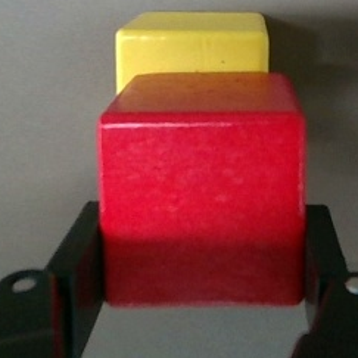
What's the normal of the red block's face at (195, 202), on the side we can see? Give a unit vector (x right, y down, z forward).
(-0.11, 0.34, -0.93)
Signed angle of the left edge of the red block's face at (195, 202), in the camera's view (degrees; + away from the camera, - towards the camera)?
5
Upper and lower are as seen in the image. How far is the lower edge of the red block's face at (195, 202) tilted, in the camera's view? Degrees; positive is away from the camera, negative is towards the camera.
22
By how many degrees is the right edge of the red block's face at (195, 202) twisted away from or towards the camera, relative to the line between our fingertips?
0°
